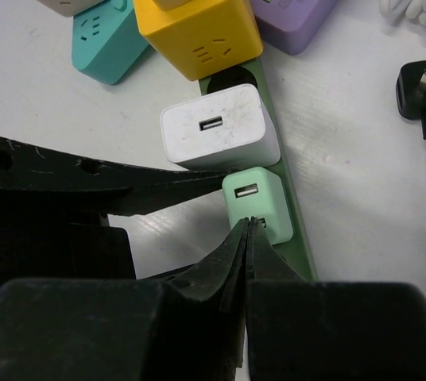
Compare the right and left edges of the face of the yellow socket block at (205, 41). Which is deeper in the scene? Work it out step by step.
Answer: Normal (right, down, forward): (0.22, 0.95, -0.21)
Result: The right edge
